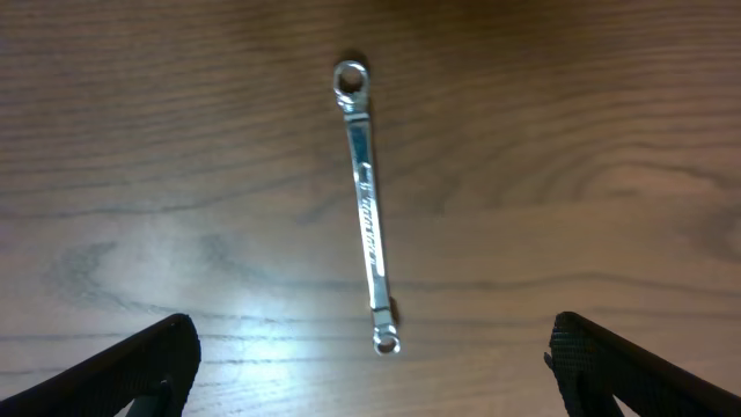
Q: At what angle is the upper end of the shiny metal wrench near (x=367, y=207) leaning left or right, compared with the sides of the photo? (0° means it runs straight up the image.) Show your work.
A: Ends: upper (x=348, y=61); lower (x=387, y=353)
Result: 7 deg left
